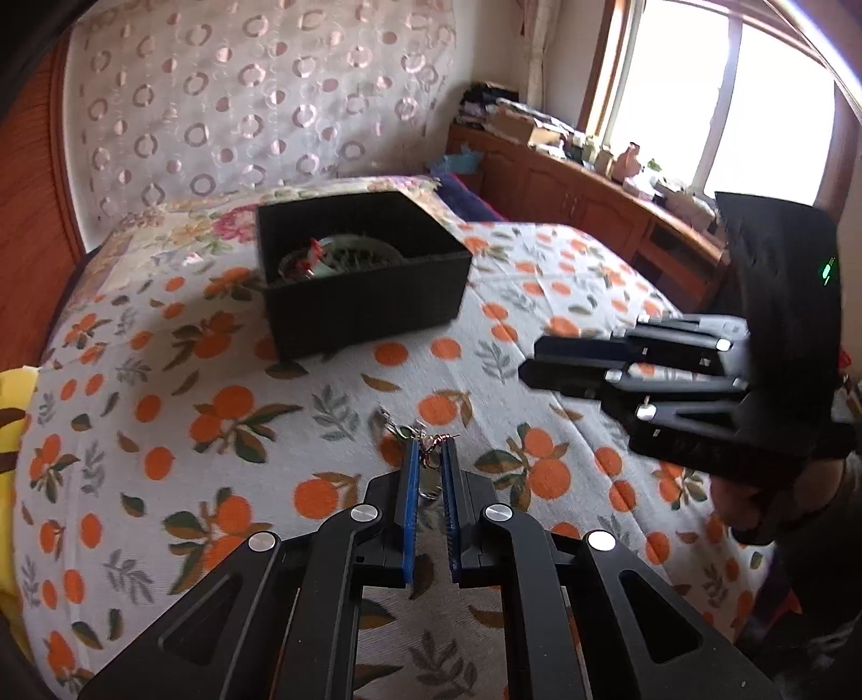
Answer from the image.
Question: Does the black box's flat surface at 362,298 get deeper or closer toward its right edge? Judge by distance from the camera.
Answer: deeper

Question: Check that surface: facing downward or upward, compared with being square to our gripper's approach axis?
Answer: down

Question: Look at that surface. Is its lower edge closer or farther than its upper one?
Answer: farther

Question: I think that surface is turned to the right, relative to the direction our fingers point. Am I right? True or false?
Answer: true

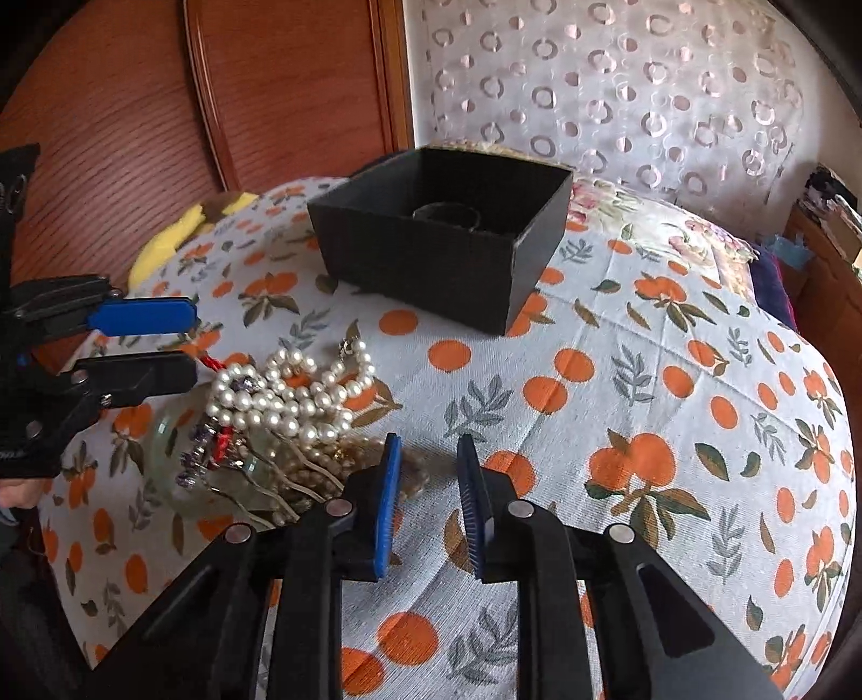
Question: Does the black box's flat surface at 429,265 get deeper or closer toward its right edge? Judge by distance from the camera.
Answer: closer

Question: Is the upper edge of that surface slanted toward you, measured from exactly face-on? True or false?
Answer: true

